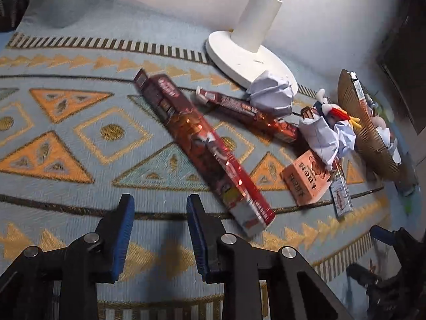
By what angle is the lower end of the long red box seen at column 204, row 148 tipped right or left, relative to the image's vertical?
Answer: right by 37 deg
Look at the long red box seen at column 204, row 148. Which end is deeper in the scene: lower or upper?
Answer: the upper end
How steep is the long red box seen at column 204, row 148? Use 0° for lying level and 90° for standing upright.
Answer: 0 deg
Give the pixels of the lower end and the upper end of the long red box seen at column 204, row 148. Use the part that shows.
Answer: column 263, row 230 and column 141, row 69
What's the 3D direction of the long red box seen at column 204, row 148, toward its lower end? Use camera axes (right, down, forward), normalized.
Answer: [0.59, 0.78, -0.18]
